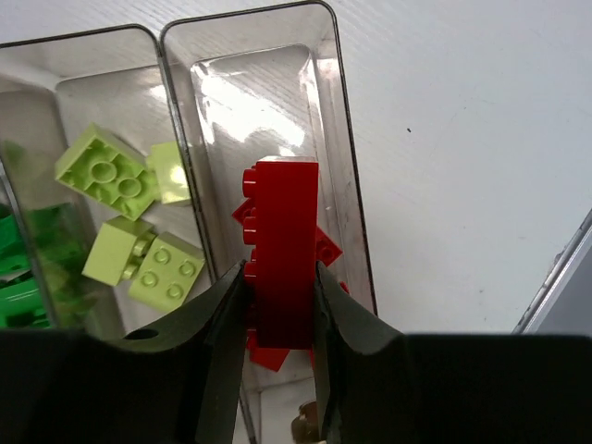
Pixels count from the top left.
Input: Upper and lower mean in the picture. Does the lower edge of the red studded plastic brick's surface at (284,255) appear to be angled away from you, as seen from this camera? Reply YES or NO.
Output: YES
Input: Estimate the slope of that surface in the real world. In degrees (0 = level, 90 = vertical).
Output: 4°
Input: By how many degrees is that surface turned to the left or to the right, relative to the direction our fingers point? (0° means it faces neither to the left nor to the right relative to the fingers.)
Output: Right by 3°
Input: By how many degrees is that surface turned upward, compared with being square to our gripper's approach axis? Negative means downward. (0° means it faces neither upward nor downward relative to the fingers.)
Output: 37
